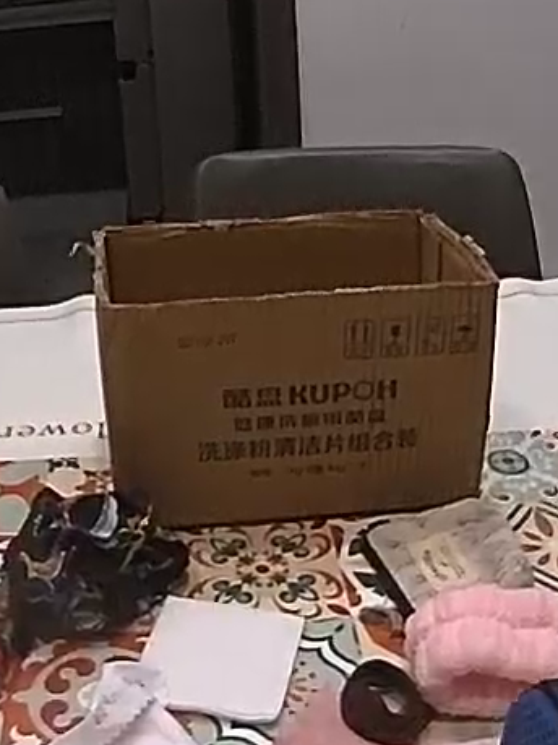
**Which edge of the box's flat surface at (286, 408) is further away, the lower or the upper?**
Lower.

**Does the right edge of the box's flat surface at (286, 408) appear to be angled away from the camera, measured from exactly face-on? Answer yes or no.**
Yes.

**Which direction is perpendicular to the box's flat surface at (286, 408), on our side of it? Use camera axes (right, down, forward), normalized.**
(0.14, 0.45, -0.88)

